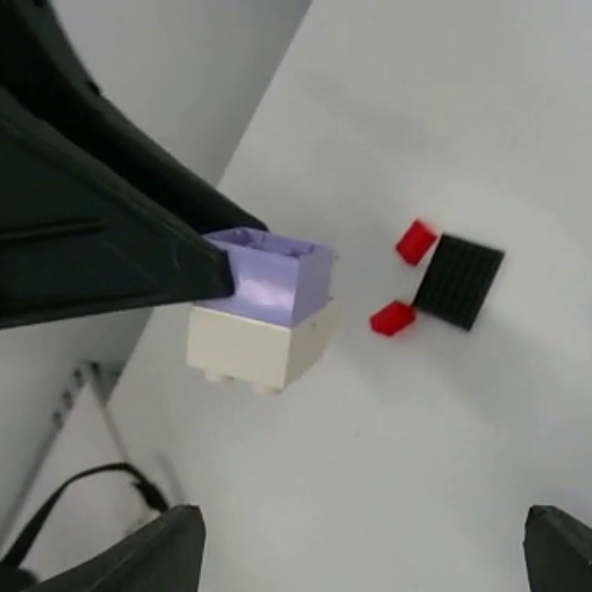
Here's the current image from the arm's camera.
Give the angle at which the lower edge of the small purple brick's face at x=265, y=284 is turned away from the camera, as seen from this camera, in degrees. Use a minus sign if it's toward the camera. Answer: 7
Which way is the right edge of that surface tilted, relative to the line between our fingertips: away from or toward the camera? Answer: Toward
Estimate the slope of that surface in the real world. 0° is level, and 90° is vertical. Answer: 42 degrees
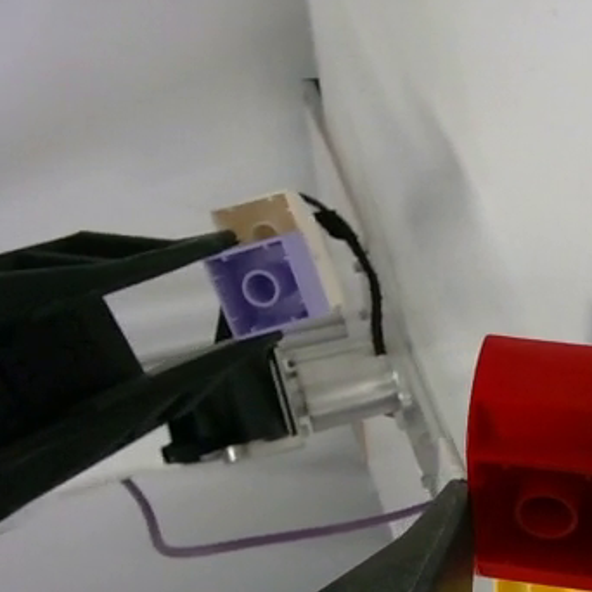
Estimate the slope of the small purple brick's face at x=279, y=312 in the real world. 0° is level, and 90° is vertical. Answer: 66 degrees
